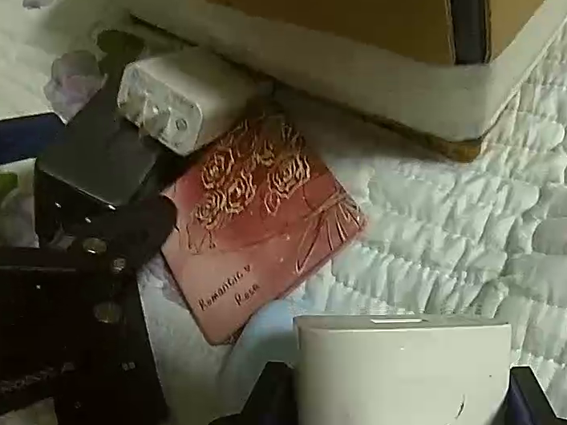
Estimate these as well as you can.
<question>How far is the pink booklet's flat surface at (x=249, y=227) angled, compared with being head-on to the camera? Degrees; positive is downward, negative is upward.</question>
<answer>-17</answer>
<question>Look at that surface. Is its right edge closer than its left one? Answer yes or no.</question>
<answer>yes</answer>
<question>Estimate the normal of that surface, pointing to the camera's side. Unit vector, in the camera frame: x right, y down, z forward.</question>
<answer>(-0.40, -0.29, -0.87)</answer>
